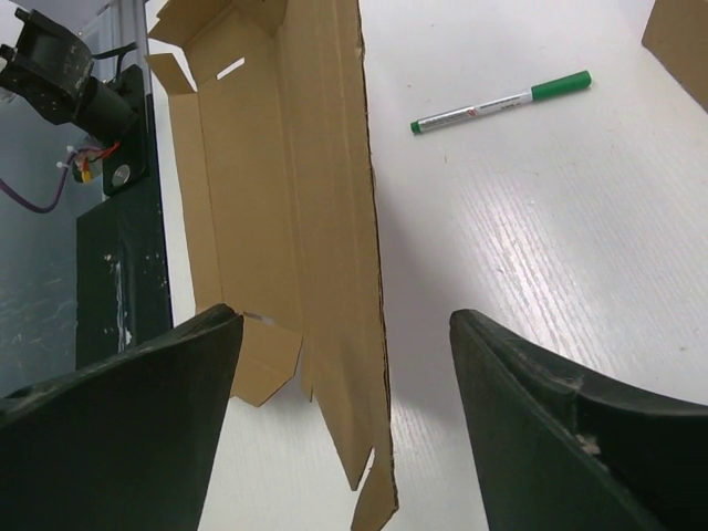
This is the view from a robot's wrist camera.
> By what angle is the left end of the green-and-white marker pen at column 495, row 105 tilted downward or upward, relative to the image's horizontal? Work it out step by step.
Ends: left column 411, row 129; right column 591, row 78
Result: 16° downward
